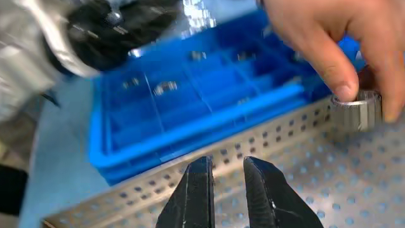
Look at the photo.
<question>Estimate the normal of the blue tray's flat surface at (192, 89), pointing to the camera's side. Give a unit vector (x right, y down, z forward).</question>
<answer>[-0.22, -0.74, -0.64]</answer>
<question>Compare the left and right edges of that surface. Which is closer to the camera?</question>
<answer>right</answer>
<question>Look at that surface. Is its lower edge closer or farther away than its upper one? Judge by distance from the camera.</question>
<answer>closer</answer>
